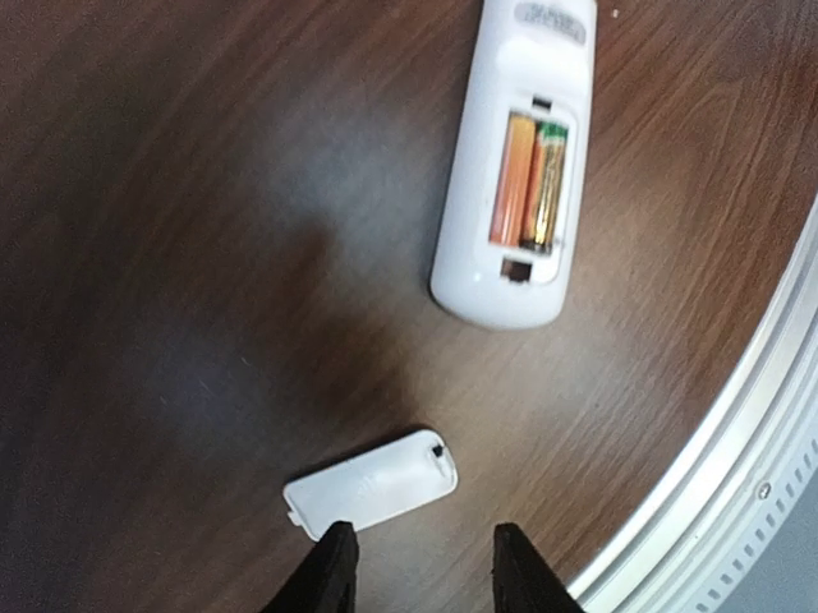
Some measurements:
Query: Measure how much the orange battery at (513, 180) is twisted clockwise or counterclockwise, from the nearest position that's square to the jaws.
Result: clockwise by 11°
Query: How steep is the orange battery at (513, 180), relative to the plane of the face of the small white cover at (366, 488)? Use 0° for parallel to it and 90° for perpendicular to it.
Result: 2°
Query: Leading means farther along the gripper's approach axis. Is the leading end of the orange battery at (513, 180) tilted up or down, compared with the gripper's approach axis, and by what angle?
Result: up by 69°
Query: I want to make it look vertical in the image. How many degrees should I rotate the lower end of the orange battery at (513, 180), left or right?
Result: turn it right by 9°
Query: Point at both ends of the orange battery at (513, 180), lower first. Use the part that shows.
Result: (503, 244) and (523, 116)
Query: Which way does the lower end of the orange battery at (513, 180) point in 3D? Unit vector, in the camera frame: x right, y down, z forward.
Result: [-0.18, 0.98, 0.04]
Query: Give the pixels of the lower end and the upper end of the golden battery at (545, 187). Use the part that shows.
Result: (534, 250) and (554, 123)
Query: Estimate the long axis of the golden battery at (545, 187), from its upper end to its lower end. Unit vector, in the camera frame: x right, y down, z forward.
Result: [-0.19, 0.98, 0.05]
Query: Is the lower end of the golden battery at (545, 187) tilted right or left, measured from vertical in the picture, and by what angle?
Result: left by 9°
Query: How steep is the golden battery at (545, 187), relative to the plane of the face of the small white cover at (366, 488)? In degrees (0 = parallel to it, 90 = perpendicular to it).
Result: 2°
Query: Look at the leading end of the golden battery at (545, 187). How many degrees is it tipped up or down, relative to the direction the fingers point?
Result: up by 70°
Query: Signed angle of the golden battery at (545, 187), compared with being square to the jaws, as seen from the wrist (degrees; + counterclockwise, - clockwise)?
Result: -12
